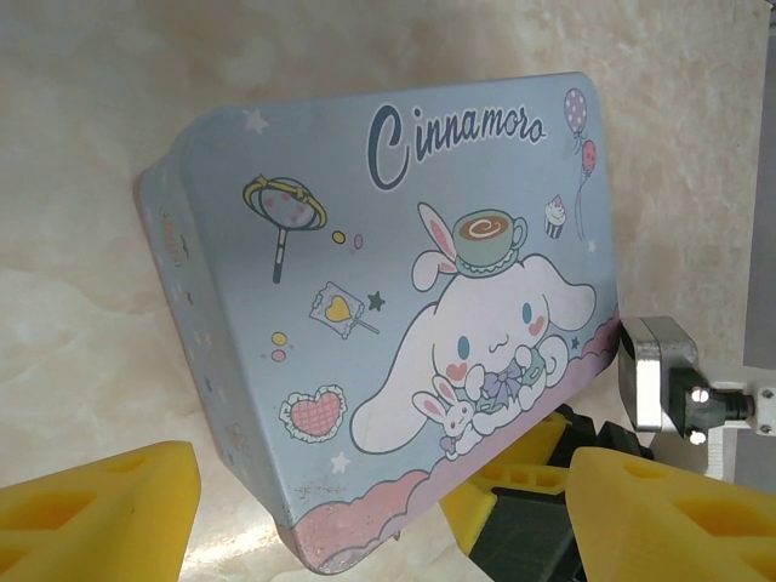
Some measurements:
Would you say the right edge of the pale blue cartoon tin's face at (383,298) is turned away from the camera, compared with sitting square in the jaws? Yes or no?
Yes.

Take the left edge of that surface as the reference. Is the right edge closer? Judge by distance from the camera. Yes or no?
No.

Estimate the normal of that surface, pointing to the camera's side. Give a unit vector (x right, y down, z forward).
x=0.60, y=0.07, z=-0.79

